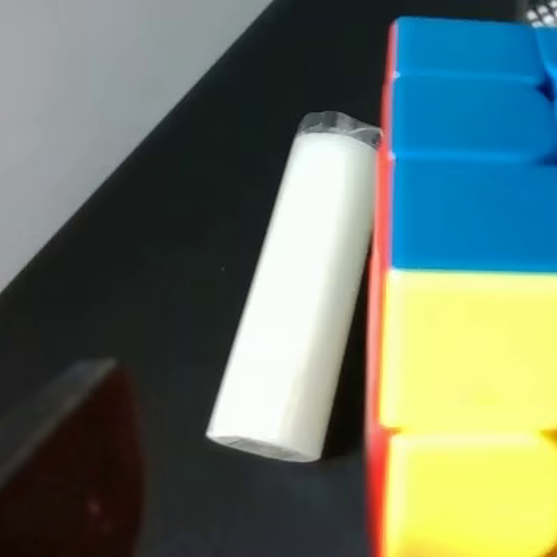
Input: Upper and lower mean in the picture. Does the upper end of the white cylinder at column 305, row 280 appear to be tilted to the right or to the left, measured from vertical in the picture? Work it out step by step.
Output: Ends: upper column 342, row 114; lower column 265, row 456
Result: To the right
